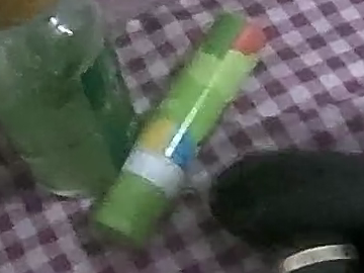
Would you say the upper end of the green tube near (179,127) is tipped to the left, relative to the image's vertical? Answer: No
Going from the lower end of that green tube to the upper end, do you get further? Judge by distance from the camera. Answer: Yes
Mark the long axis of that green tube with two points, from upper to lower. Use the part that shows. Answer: (249,21) and (113,236)
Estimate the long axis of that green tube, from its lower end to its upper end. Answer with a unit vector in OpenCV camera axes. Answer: [0.50, -0.79, 0.35]
